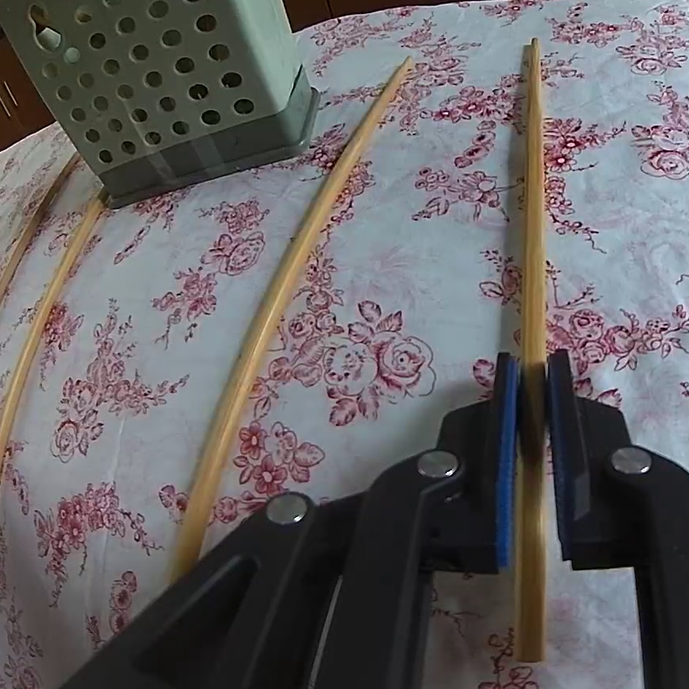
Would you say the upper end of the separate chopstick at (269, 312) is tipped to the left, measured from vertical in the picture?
No
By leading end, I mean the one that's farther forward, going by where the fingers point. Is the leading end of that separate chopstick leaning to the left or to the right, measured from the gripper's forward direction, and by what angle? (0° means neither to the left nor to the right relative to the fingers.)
10 degrees right
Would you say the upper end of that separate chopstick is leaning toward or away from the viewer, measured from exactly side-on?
Away
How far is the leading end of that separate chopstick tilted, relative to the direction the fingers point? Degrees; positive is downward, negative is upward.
-37
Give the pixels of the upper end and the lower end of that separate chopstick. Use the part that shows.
(410, 59) and (179, 582)
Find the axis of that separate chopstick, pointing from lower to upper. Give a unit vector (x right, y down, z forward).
[0.33, -0.87, 0.37]
